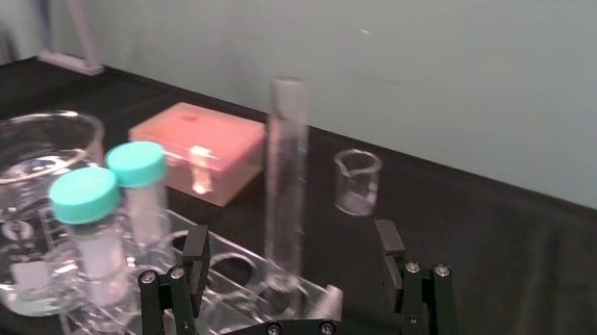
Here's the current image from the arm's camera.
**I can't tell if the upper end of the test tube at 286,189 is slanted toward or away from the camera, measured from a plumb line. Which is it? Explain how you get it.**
Ends: upper 292,78; lower 281,313
Axis, lower to upper (right, down, forward): x=0.05, y=-0.92, z=-0.38
Up: x=0.02, y=-0.82, z=-0.57
Result: Away from the camera.

